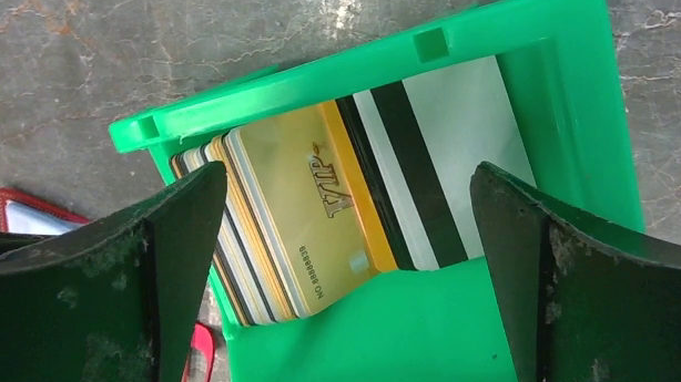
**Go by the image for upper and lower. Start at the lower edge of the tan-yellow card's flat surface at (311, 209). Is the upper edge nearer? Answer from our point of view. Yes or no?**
Yes

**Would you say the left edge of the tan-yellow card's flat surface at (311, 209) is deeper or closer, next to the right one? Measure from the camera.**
Closer

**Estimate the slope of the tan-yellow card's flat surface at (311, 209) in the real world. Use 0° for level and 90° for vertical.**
51 degrees

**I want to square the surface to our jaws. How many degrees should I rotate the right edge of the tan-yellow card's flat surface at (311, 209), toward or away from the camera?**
Turn it toward the camera by 29 degrees

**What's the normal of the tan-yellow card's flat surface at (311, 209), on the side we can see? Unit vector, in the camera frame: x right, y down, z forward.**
x=0.47, y=0.15, z=-0.87

